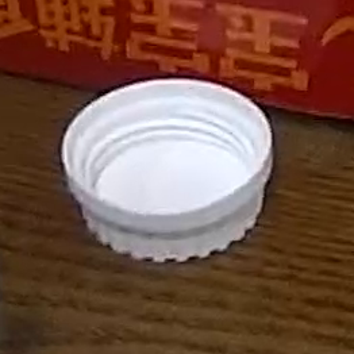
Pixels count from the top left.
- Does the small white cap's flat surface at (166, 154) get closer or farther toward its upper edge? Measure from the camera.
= farther
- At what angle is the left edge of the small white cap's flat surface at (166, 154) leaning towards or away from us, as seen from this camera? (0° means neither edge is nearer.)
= away by 9°
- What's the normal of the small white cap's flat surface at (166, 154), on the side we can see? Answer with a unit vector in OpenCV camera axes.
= (-0.10, -0.71, -0.70)
